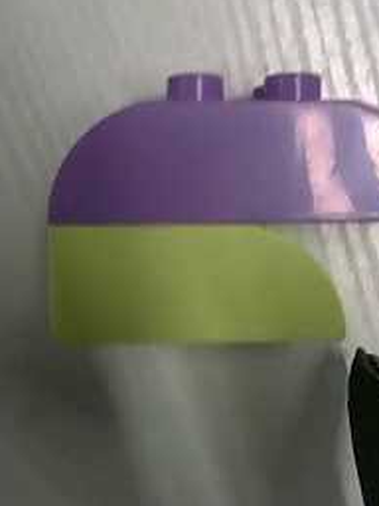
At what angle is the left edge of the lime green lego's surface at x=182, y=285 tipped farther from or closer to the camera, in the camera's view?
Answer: 2 degrees closer to the camera
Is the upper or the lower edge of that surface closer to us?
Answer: the upper edge
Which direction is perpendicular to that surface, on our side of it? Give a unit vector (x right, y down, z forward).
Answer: [0.04, 0.10, -0.99]
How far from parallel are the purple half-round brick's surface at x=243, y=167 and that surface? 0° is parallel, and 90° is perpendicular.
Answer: 4 degrees
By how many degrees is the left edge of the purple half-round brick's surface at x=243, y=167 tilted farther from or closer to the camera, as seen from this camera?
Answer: 5 degrees closer to the camera
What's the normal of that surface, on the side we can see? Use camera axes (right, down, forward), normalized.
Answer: [0.02, 0.04, -1.00]
